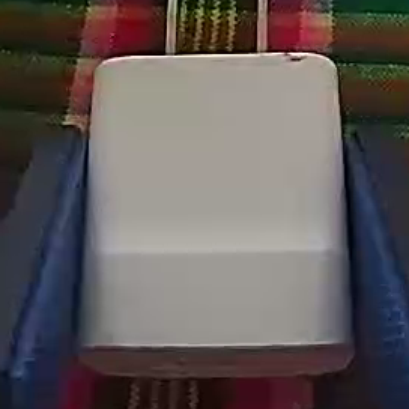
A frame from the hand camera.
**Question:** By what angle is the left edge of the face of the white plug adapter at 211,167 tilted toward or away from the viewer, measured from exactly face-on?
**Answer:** Away from the viewer by 4 deg.

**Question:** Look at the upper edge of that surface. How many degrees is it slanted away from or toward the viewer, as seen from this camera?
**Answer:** Away from the viewer by 23 deg.

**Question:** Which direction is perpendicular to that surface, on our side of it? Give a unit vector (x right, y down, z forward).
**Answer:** (-0.07, -0.36, -0.93)

